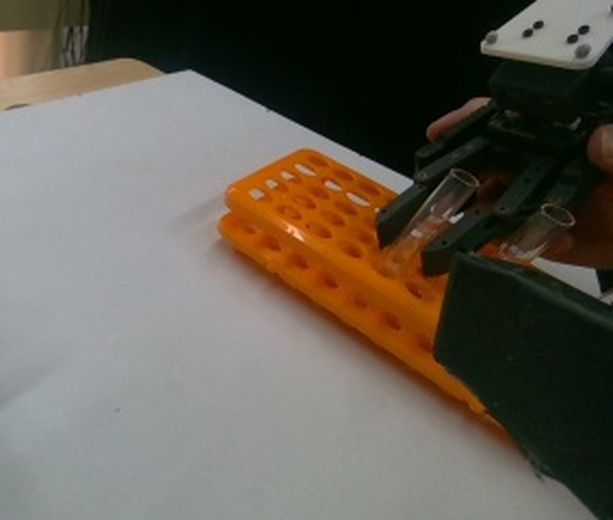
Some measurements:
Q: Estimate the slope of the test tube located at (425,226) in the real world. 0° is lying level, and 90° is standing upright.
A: 84°
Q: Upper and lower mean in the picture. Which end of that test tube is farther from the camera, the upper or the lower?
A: Lower
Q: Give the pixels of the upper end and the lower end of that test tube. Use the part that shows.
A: (469,173) and (384,274)
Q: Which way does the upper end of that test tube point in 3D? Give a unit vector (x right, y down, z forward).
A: [0.48, -0.72, -0.50]
